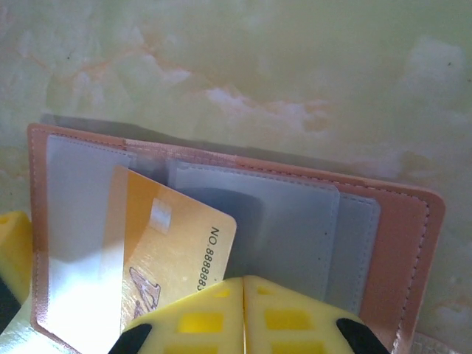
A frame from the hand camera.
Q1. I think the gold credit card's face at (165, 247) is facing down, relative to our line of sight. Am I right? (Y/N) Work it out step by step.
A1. Normal (right, down, forward): x=-0.44, y=0.12, z=-0.89
Result: Y

